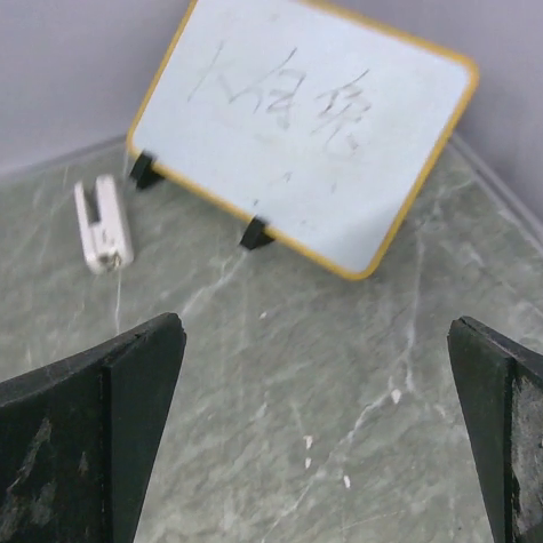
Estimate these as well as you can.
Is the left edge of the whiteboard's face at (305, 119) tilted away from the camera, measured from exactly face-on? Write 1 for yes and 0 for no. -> 1
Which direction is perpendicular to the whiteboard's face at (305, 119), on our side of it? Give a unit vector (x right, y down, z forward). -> (-0.40, -0.05, -0.91)
